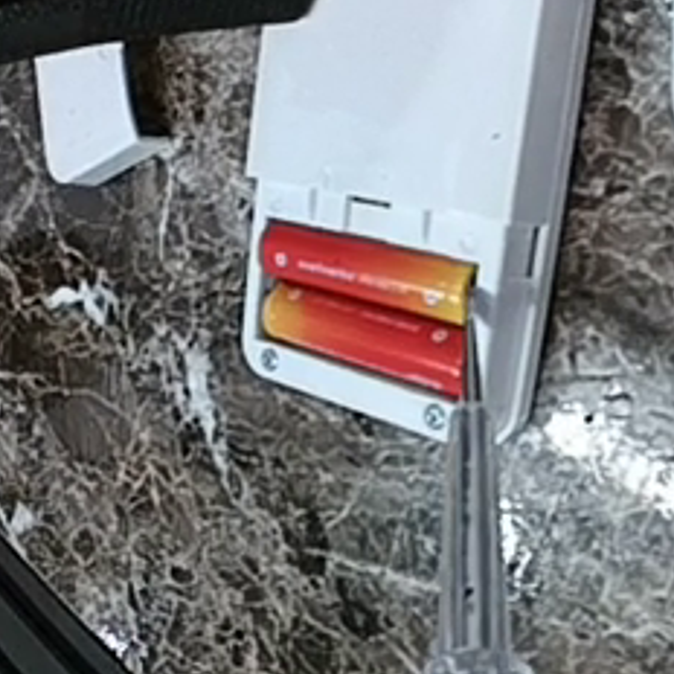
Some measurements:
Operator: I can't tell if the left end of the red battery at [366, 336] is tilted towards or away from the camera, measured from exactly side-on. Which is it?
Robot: away from the camera
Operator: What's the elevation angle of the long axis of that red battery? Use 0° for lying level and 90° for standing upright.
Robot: 0 degrees
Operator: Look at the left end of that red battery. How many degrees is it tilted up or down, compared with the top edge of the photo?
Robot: 18 degrees up
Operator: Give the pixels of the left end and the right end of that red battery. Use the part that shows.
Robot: [264, 304] and [468, 368]
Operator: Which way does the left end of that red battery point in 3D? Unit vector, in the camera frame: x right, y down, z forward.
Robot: (-0.73, -0.24, 0.64)
